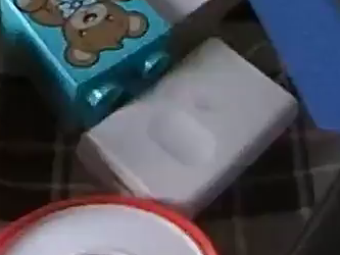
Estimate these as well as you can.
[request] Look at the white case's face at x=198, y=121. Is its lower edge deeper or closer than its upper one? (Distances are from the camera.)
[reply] Closer.
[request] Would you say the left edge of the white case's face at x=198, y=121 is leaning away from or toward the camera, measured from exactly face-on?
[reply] Toward.
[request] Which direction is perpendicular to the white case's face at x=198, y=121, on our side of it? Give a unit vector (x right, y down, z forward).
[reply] [0.13, -0.45, -0.88]
